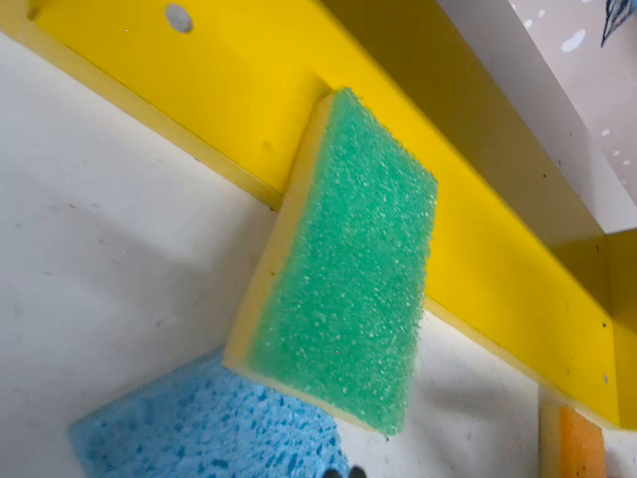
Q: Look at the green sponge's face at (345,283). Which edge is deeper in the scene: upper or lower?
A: the upper edge
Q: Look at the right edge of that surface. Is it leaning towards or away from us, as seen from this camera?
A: away from us
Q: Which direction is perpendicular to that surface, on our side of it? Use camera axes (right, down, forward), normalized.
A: [0.61, -0.24, -0.76]
